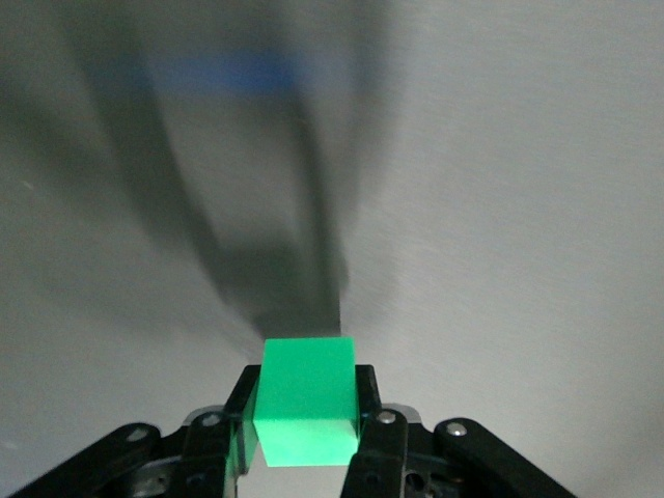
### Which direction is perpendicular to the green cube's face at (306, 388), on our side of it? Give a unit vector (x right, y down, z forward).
[0.00, -0.77, -0.64]

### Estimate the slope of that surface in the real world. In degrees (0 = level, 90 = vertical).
89°

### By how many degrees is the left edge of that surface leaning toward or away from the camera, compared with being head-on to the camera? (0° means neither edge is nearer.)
3° away from the camera

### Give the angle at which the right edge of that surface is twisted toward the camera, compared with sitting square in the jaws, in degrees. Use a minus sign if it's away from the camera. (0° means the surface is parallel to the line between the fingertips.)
-1

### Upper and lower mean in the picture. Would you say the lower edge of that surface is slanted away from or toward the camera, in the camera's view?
toward the camera

